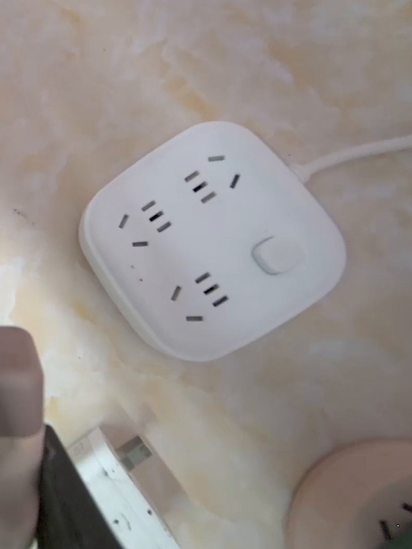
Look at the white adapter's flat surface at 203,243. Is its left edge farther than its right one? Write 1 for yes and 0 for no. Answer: 0
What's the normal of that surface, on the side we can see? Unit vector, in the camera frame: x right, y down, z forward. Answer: [0.37, -0.08, -0.93]
